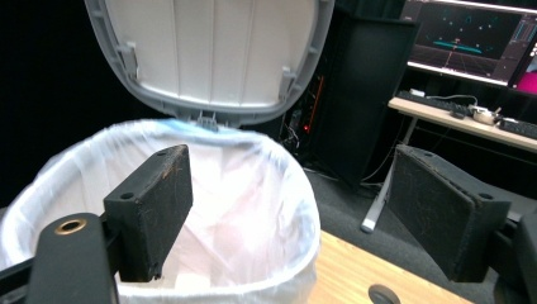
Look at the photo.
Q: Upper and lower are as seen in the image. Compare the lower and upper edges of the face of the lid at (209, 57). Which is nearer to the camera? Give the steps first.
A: Normal (right, down, forward): x=0.00, y=0.74, z=-0.68
Result: the upper edge
